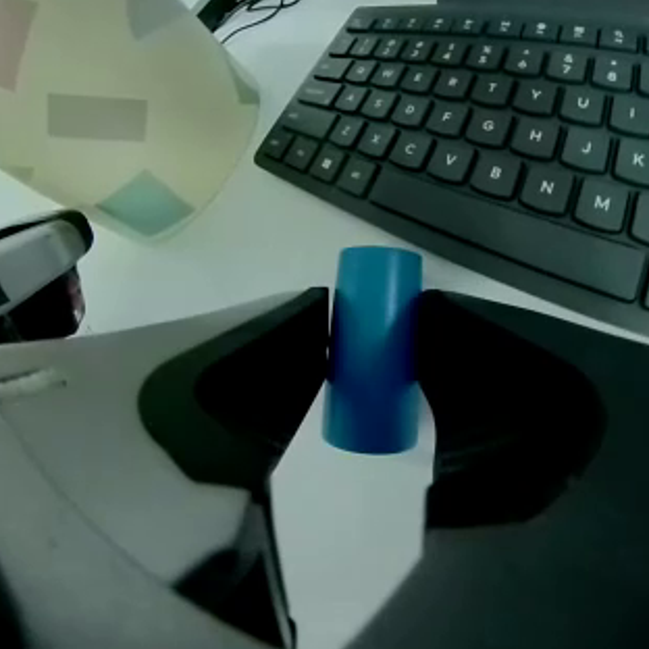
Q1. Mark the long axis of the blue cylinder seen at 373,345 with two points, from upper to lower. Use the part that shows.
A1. 377,245 and 370,454

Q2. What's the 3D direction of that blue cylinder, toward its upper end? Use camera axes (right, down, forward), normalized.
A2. x=0.05, y=-0.98, z=-0.18

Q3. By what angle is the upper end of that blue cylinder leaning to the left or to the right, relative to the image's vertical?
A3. 2 degrees right

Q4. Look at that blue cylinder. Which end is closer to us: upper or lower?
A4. upper

